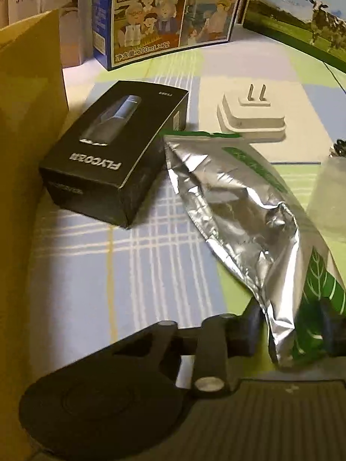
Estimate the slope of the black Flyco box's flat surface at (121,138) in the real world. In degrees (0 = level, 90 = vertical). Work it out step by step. Normal (right, down, forward): x=-0.02, y=-0.53, z=-0.85
Up: x=-0.05, y=-0.54, z=-0.84
Result: 2 degrees.
